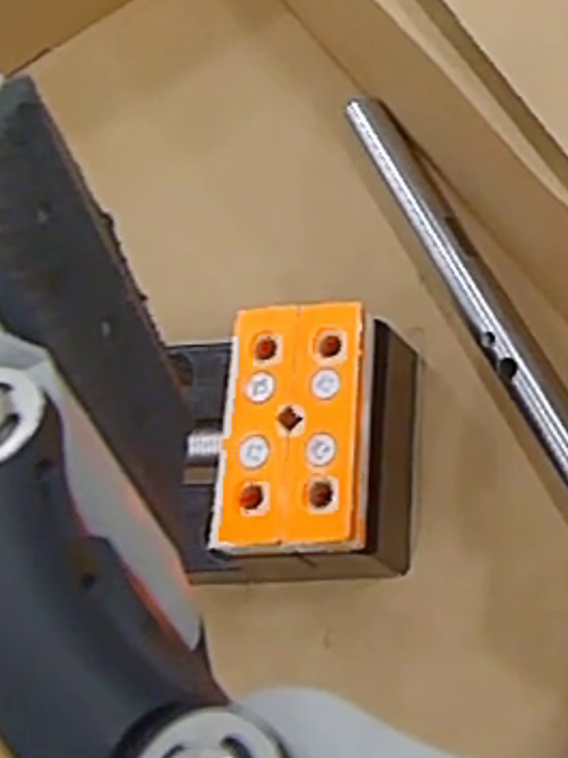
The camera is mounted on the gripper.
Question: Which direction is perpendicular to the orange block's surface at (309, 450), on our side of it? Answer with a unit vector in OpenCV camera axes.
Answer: (-0.30, -0.26, -0.92)

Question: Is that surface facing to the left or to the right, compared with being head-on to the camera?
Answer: to the left

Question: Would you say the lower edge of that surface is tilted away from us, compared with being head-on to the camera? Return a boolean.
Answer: false

